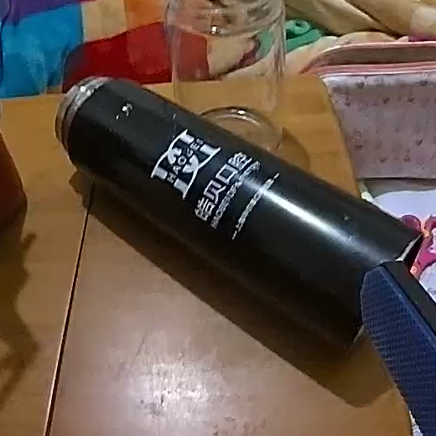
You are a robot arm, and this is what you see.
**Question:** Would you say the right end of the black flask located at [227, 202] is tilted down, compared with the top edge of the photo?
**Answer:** Yes

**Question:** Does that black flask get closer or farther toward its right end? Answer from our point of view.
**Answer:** Closer

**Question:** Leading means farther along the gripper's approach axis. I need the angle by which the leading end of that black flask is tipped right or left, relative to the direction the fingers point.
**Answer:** 43 degrees left

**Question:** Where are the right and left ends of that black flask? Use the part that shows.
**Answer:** [390, 300] and [63, 101]

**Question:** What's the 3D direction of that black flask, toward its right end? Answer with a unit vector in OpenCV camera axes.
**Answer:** [0.75, 0.48, -0.45]

